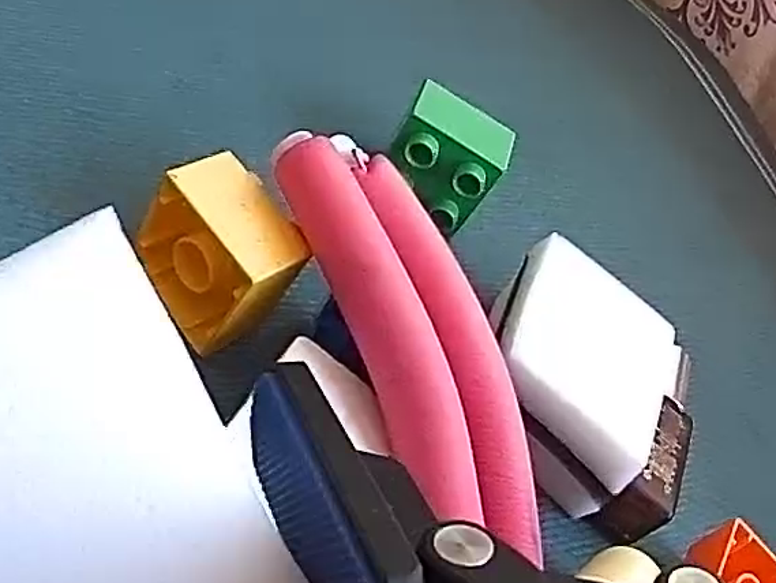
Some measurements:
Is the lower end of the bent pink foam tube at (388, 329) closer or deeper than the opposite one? Closer
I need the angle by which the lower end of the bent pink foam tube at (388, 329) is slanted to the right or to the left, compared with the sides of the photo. 24° to the right
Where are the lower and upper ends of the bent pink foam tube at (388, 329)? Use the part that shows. (470, 529) and (295, 133)
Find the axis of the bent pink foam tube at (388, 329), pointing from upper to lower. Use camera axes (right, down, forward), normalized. x=0.42, y=0.87, z=-0.26
